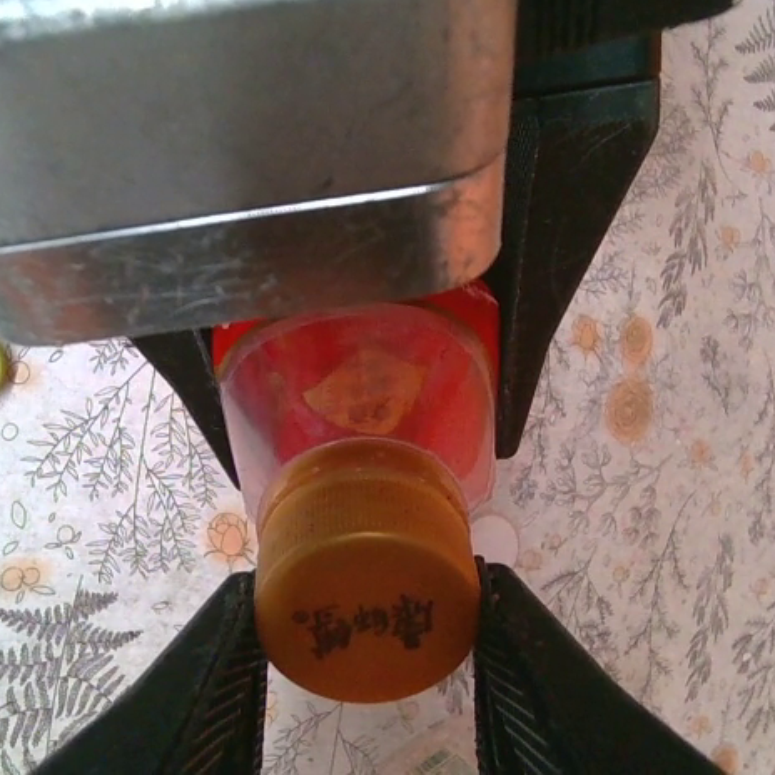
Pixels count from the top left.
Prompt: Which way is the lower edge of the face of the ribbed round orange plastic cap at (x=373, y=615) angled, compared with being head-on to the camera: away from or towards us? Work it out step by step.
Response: Normal (right, down, forward): [0.11, 0.38, -0.92]
Result: Away from us.

